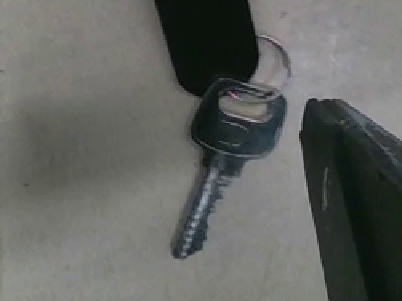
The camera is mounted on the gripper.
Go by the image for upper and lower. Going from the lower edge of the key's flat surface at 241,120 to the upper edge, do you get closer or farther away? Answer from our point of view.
closer

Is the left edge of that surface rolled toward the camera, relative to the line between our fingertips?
yes

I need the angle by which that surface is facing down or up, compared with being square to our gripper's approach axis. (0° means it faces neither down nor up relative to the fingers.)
up by 38°

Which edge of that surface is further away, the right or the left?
right

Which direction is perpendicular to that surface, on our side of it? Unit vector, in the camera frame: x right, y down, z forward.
x=0.24, y=0.38, z=-0.89

